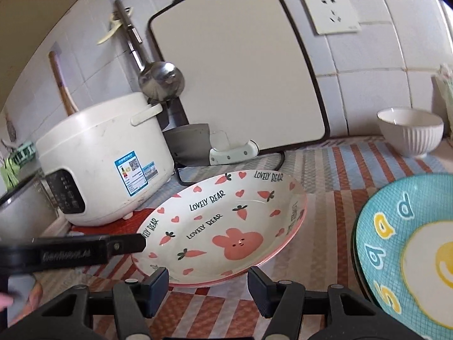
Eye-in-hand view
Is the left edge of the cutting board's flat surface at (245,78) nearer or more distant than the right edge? More distant.
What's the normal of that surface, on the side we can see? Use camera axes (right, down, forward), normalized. x=-0.35, y=0.34, z=-0.87
